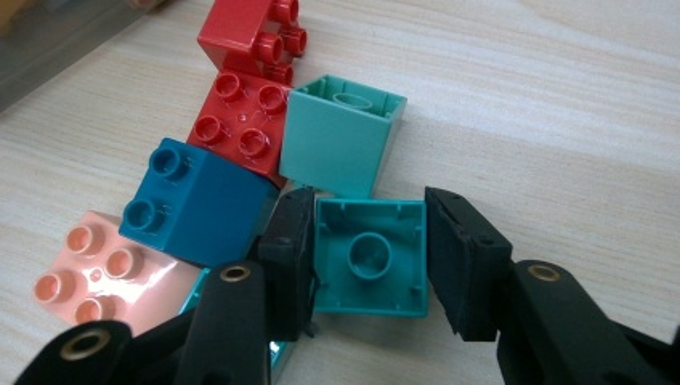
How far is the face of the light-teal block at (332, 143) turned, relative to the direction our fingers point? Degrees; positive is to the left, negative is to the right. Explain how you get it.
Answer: Normal (right, down, forward): [-0.26, 0.40, -0.88]
Fingers: [-0.01, -0.30, 0.96]
Result: 15
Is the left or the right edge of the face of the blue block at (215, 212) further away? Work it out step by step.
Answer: Normal (right, down, forward): [0.59, 0.07, -0.80]
Result: Right.
